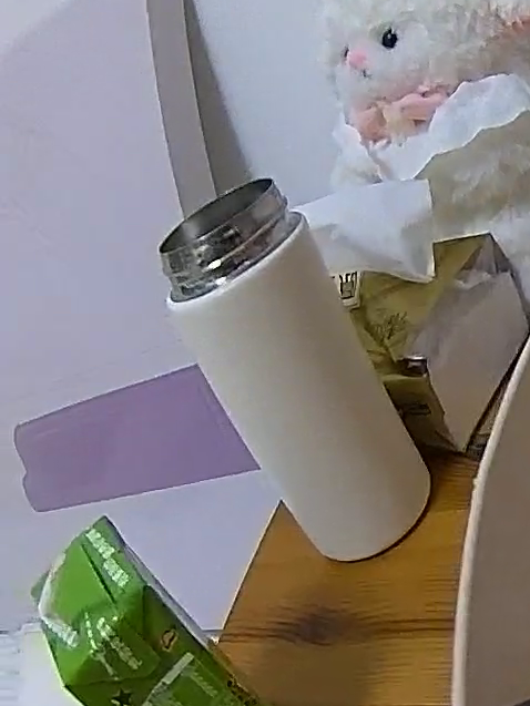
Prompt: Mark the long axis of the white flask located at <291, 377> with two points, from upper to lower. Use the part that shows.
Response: <206, 204> and <393, 543>

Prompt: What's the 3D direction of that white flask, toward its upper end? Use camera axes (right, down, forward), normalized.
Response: [-0.49, -0.79, -0.38]

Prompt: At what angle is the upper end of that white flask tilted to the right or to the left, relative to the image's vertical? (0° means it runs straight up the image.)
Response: to the left by 29°

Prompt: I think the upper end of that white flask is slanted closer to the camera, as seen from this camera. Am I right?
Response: yes

